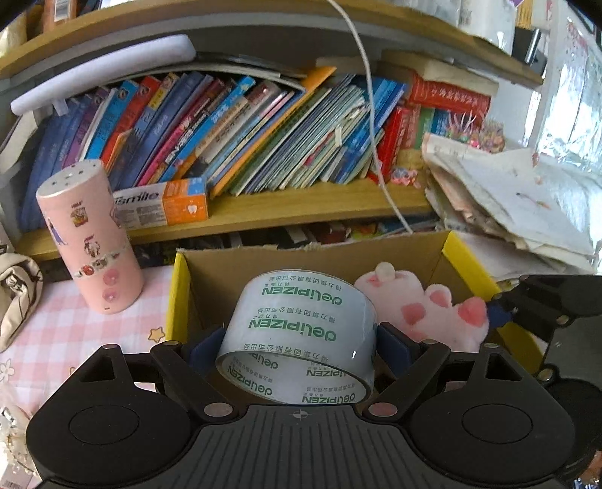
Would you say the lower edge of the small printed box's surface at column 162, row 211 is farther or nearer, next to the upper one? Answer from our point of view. Farther
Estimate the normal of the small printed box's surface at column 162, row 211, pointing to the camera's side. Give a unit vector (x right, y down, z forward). [0.28, 0.55, -0.79]
